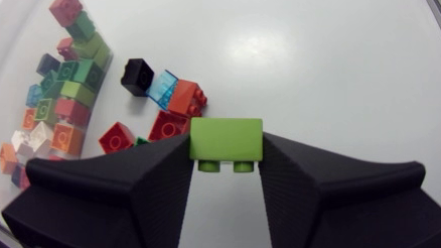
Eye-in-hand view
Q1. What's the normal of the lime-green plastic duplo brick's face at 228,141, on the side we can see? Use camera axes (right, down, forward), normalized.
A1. x=0.00, y=-0.17, z=-0.99

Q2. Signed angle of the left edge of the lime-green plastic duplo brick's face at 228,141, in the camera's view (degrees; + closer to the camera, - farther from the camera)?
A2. 2

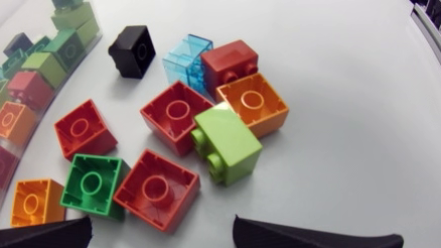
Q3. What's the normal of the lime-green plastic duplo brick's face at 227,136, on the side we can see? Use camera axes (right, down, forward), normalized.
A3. x=0.02, y=-0.54, z=-0.84

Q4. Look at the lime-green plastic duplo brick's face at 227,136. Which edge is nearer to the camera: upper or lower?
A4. the lower edge

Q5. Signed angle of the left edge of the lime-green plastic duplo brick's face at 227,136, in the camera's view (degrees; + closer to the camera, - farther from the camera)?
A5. 3

